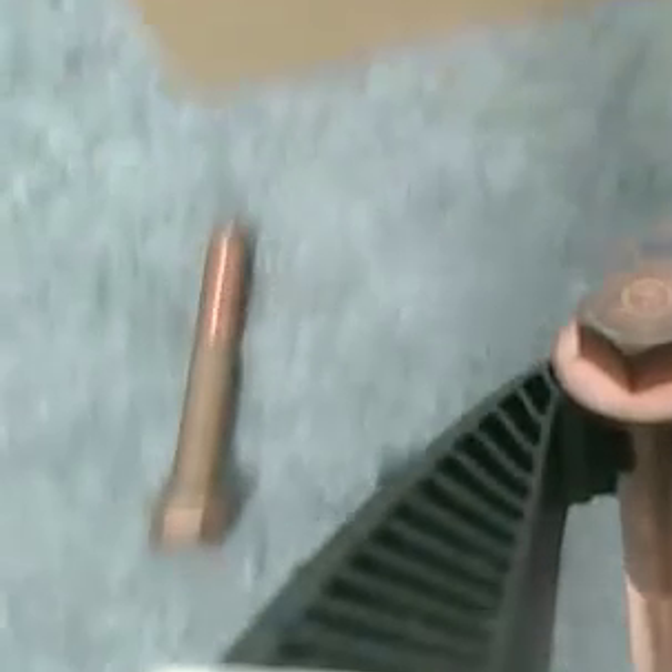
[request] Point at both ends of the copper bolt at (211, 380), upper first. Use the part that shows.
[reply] (232, 224) and (189, 546)
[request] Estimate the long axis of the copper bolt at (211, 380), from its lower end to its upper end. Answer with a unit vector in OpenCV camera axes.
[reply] x=0.06, y=-0.96, z=0.26
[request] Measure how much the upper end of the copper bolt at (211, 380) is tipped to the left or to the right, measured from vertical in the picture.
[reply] 8° right
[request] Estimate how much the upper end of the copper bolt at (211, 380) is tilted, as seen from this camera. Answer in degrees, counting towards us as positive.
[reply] -13
